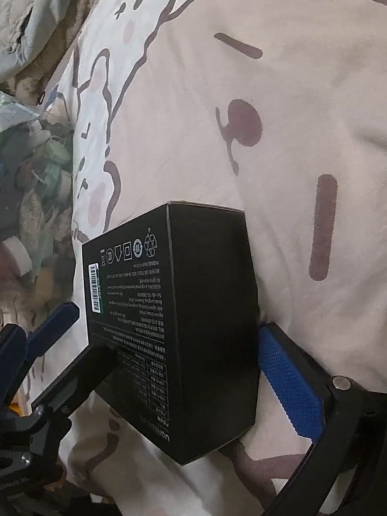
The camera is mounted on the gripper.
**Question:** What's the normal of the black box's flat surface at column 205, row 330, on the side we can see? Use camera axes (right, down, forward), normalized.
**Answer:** [0.52, -0.11, -0.85]

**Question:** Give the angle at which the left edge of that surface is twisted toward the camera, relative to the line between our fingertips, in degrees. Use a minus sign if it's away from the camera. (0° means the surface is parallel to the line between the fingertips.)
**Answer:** 20

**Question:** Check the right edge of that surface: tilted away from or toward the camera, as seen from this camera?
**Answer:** away

